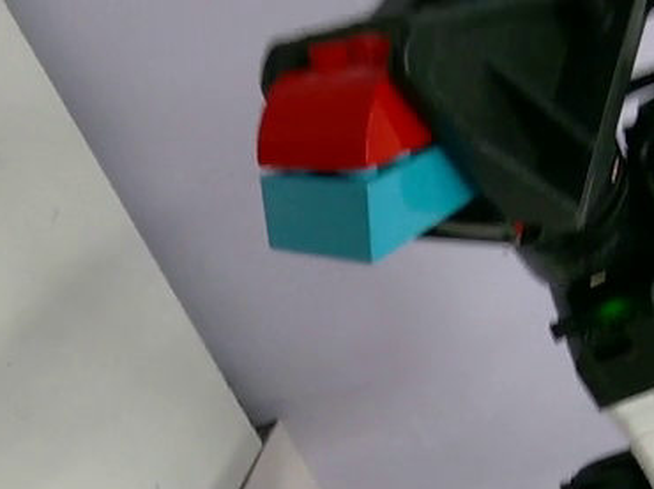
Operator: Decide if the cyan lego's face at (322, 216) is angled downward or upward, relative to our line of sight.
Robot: Down
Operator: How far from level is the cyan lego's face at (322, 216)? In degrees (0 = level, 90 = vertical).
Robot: 70 degrees
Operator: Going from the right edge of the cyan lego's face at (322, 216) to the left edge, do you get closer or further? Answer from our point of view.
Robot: Further
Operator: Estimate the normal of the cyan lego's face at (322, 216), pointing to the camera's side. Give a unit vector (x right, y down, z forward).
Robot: [-0.50, 0.31, -0.81]
